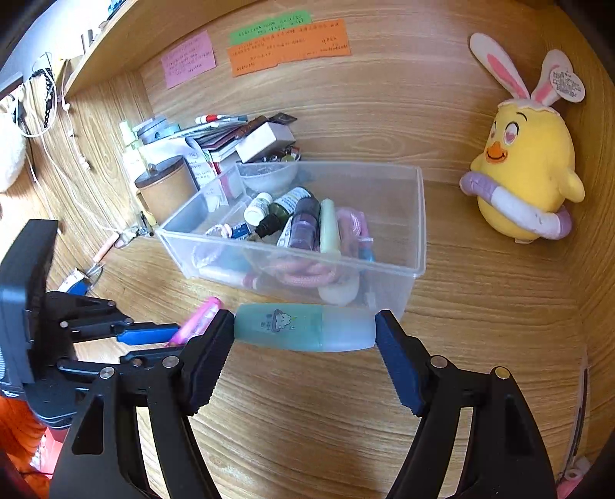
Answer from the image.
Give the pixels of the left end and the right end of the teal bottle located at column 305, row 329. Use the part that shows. column 234, row 323 and column 375, row 329
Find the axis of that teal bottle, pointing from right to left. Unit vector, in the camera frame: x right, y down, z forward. [-1.00, -0.04, 0.00]
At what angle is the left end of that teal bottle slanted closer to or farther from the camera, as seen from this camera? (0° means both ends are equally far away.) Closer by 1 degree
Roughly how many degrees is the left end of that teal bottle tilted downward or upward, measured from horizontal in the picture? Up by 2 degrees
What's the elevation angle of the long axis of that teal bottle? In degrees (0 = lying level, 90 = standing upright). 11 degrees
